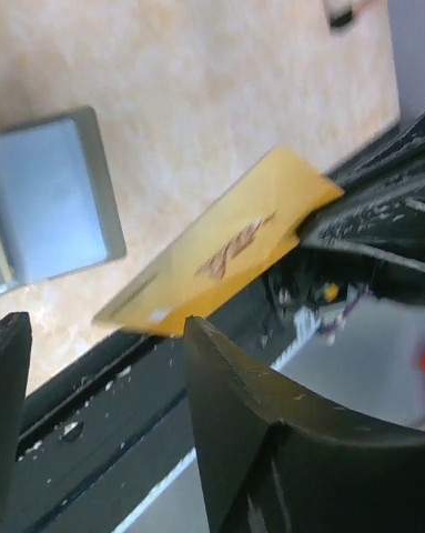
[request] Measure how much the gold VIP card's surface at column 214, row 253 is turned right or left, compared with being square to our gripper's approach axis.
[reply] right by 17°
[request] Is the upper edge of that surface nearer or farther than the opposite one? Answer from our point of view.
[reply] nearer
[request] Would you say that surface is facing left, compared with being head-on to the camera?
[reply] nope
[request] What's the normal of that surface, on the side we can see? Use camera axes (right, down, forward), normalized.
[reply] [0.42, 0.72, -0.55]
